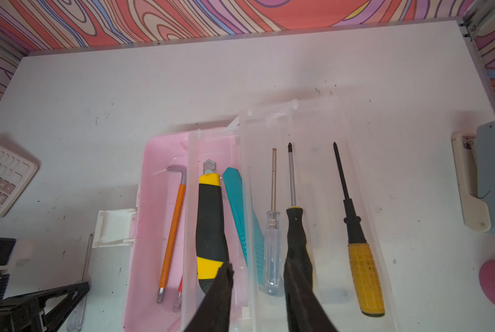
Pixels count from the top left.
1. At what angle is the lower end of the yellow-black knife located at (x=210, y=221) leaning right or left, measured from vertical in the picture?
1 degree right
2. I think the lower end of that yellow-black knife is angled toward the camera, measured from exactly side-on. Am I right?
yes
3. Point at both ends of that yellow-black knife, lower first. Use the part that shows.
(x=211, y=293) and (x=209, y=159)
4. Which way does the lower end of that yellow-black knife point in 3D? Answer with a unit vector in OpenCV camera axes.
(0.09, 0.92, -0.38)
